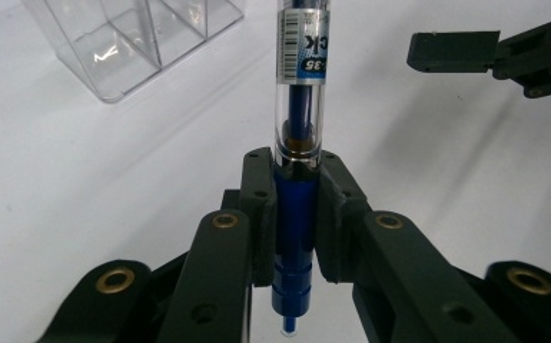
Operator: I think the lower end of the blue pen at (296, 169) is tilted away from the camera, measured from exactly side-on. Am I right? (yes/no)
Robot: Yes
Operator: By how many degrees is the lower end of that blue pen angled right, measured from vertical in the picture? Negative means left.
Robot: -3
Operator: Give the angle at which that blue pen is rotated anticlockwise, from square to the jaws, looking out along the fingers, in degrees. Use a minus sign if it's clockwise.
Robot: -2
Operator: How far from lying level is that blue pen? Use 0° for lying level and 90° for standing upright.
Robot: 32°
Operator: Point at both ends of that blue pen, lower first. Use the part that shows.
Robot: (289, 335) and (304, 0)
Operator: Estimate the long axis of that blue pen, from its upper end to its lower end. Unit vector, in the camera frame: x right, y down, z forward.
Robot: [-0.03, 0.98, 0.18]
